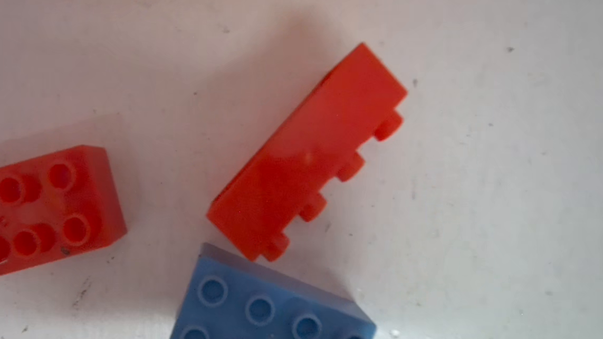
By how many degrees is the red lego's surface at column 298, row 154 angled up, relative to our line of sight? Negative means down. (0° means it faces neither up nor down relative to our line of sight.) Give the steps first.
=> Normal (right, down, forward): [0.19, 0.06, -0.98]
Result: -1
